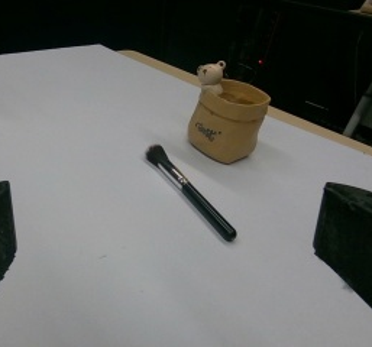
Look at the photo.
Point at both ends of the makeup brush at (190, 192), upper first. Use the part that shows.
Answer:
(149, 147) and (233, 239)
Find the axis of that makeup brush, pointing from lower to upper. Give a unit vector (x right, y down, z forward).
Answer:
(-0.54, -0.56, 0.63)
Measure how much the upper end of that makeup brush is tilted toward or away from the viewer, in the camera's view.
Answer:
38 degrees away from the viewer.
